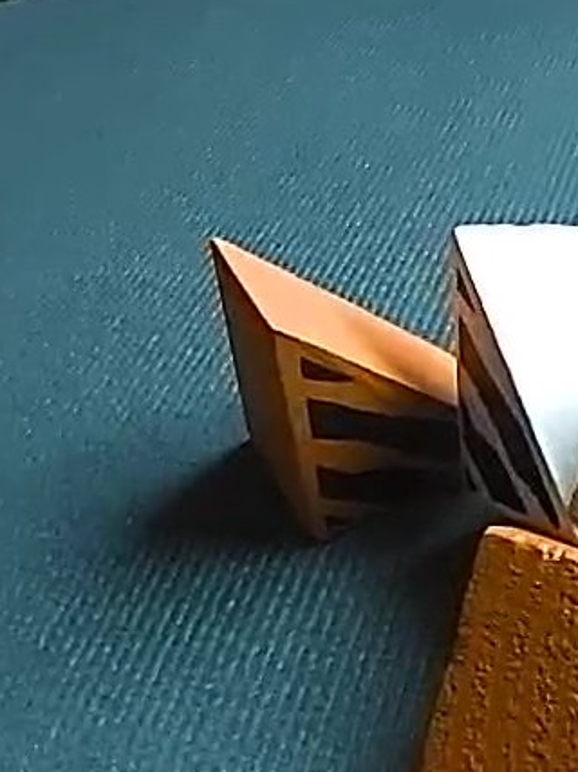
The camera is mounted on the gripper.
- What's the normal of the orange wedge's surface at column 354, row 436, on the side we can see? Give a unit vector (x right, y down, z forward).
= (0.39, 0.52, -0.76)
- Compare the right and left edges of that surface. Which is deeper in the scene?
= the right edge
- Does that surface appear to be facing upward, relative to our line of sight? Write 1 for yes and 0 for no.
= 0
